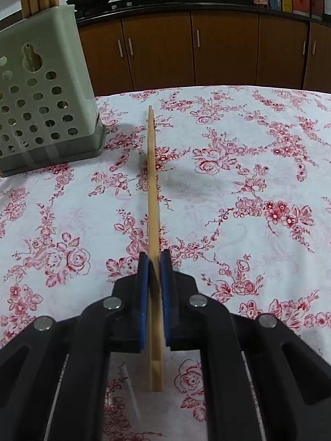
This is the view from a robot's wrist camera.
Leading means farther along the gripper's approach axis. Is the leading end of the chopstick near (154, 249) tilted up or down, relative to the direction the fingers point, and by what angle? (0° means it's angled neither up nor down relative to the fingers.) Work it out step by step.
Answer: Ends: upper (150, 105); lower (158, 391)
Axis, lower to upper (right, down, forward): [-0.05, -0.82, 0.57]
Fingers: [-0.05, -0.32, 0.95]
Result: 37 degrees up
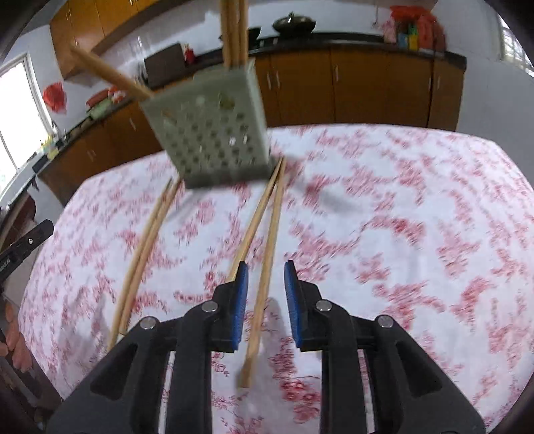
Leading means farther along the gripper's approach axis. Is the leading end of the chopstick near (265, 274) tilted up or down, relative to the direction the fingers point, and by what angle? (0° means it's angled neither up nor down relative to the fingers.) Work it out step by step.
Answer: Ends: upper (285, 157); lower (245, 387)
Axis, lower to upper (right, down, forward): [0.15, -0.76, 0.63]
Fingers: [-0.01, -0.25, 0.97]
Result: 36 degrees up
